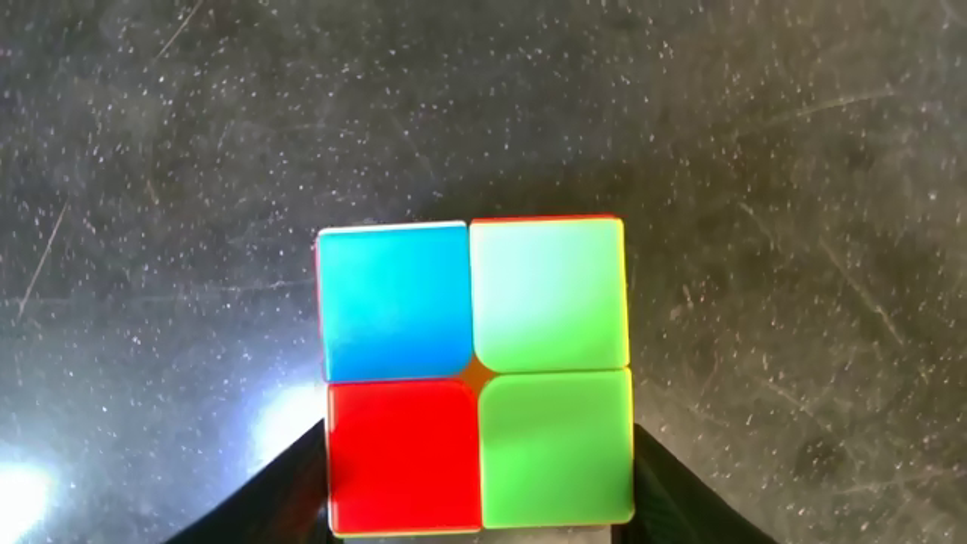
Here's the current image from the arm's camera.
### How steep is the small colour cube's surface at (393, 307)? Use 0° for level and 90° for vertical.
2 degrees

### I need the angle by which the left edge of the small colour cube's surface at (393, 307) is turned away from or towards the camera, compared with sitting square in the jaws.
2 degrees away from the camera

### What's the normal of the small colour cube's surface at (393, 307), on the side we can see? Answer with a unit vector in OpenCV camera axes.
x=-0.03, y=-0.05, z=-1.00

